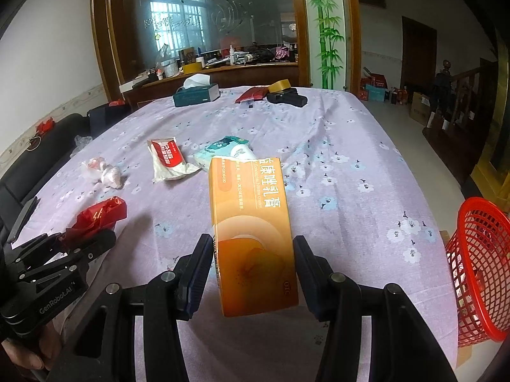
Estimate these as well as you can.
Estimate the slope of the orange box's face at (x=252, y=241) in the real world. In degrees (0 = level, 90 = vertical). 27°.
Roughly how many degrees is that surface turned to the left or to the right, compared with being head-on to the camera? Right by 5°.
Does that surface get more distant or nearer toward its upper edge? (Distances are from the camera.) More distant.
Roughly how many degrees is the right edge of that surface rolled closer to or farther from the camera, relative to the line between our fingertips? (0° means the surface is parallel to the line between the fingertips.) Farther by 4°.
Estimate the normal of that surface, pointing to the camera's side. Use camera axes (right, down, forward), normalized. (0.10, -0.42, -0.90)
